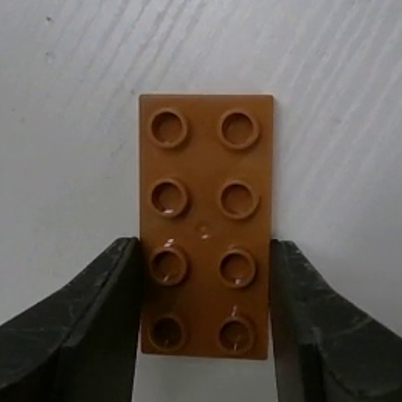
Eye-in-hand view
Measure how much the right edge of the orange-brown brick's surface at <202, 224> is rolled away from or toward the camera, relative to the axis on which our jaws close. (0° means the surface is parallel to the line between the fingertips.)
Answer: toward by 5 degrees
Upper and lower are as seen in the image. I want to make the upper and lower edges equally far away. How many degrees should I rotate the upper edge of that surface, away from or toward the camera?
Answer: turn it away from the camera by 6 degrees
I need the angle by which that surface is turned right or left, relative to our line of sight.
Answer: left by 8 degrees
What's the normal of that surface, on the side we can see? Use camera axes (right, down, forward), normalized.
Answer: x=-0.14, y=0.06, z=-0.99
